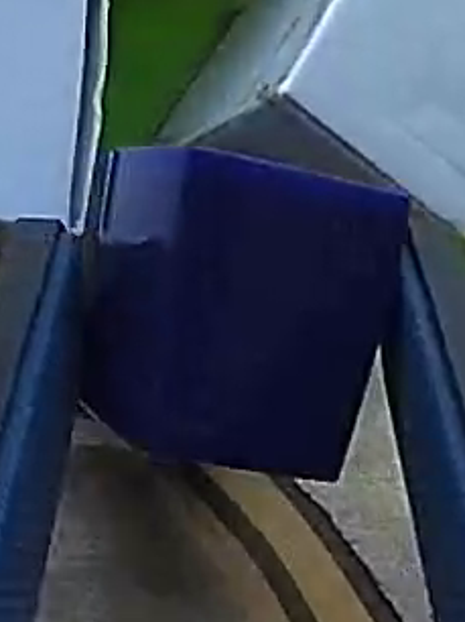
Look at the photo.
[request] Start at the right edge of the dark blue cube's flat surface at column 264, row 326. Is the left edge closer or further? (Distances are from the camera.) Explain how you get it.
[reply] Normal (right, down, forward): [0.22, 0.28, -0.94]
Result: Closer
